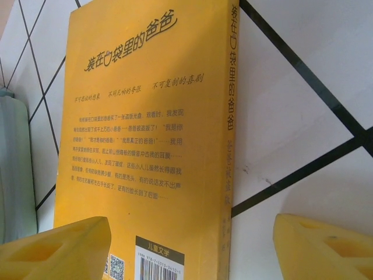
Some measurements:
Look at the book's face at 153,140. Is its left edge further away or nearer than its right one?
Further away.
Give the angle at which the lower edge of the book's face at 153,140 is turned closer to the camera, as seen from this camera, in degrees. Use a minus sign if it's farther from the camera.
5
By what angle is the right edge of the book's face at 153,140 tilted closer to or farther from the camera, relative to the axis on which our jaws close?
Closer to the camera by 35 degrees.
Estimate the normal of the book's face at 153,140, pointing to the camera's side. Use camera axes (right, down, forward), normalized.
[-0.59, -0.07, -0.80]
